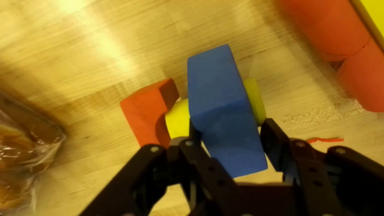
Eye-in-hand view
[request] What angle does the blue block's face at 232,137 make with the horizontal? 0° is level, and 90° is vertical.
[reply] 2 degrees.
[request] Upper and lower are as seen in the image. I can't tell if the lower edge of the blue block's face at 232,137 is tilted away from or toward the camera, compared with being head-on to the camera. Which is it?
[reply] Away from the camera.
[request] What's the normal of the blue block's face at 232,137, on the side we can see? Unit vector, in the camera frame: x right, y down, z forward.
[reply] (-0.03, 0.49, -0.87)
